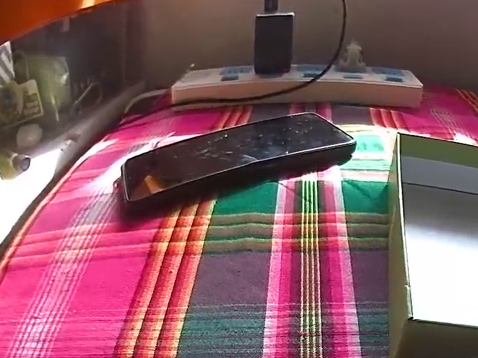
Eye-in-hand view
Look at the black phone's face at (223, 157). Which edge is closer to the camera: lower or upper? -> Lower
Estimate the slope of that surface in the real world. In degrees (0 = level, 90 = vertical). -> 0°
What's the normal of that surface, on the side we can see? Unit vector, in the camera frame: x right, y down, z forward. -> x=-0.11, y=-0.87, z=-0.48
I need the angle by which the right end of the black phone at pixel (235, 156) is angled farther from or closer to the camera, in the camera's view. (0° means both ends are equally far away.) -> Farther by 14°
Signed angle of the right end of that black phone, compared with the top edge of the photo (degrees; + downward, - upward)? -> -14
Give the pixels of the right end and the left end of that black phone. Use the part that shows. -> (354, 133) and (121, 191)
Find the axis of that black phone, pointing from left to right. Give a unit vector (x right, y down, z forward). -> x=0.95, y=-0.22, z=0.22
